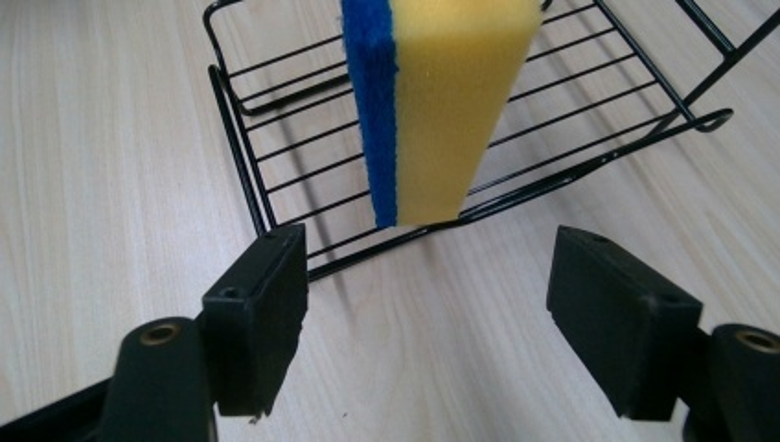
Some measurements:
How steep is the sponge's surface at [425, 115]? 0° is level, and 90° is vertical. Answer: 90 degrees
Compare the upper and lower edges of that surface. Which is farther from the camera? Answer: The lower edge
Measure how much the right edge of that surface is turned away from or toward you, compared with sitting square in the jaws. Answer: 4 degrees away from me
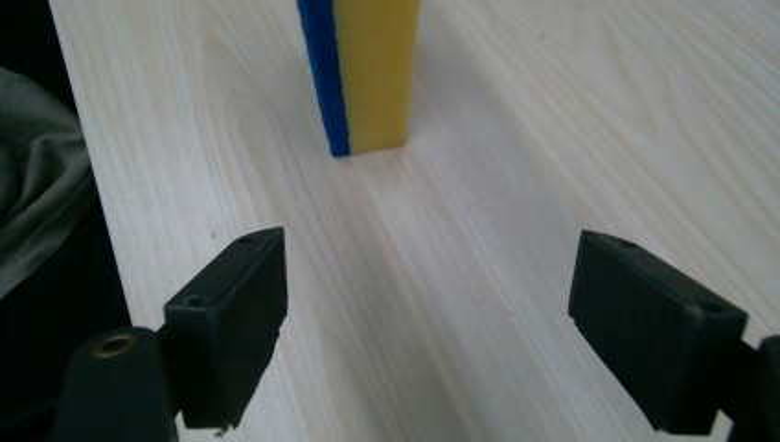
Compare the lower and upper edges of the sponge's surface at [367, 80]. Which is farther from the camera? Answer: The lower edge
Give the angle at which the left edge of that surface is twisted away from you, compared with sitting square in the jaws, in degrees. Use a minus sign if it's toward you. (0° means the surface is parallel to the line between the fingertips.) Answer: -12
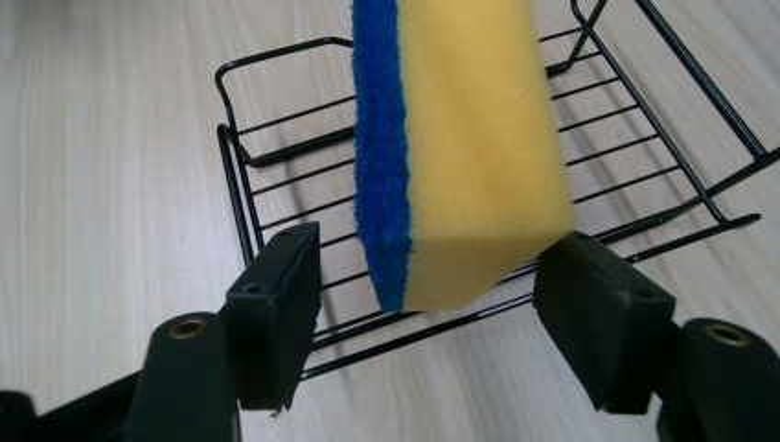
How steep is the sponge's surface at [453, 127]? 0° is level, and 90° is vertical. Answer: 3 degrees
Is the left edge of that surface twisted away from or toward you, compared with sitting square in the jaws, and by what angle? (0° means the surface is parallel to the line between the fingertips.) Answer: 3 degrees away from me
